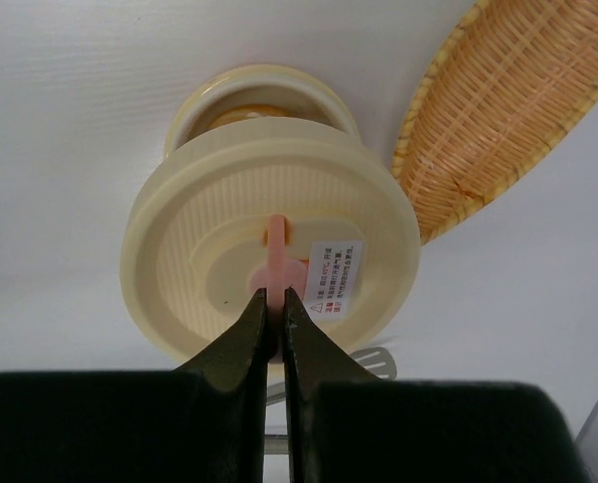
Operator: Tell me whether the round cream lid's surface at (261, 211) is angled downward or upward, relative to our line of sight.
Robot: downward
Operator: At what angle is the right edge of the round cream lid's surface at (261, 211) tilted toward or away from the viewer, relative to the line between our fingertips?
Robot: 6 degrees away from the viewer
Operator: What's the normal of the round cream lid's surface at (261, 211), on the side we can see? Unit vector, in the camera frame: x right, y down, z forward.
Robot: [0.14, 0.52, -0.84]
